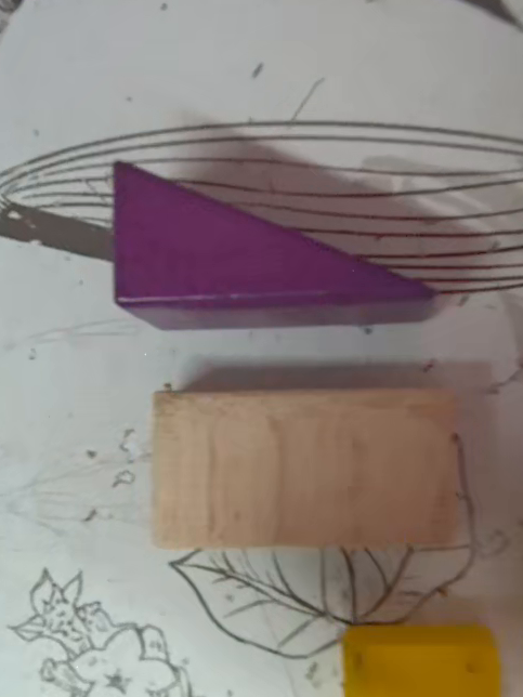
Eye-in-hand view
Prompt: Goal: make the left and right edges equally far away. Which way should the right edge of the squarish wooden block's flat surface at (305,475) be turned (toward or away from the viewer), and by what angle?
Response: turn it away from the viewer by 3°

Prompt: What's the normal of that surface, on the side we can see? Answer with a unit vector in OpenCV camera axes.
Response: x=-0.12, y=-0.17, z=-0.98

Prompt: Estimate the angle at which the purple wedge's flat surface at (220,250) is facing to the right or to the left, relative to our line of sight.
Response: to the left by 11°

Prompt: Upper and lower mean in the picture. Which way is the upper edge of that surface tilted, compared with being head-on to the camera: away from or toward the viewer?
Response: away from the viewer

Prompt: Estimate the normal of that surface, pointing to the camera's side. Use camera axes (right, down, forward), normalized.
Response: x=-0.14, y=-0.13, z=-0.98

